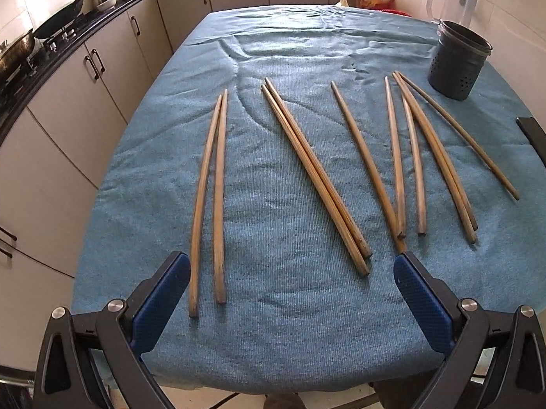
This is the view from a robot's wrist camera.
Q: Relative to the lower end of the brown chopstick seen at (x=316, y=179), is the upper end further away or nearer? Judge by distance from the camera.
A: further away
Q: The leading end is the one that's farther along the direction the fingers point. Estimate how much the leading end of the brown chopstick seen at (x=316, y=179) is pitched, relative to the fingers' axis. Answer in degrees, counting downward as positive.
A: -41
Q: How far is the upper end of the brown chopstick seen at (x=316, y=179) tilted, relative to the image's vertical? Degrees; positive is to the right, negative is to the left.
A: -29
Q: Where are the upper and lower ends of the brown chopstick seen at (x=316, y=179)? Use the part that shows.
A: (x=262, y=84) and (x=366, y=275)
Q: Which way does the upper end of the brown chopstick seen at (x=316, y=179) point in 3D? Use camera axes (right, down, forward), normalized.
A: [-0.33, -0.82, 0.47]
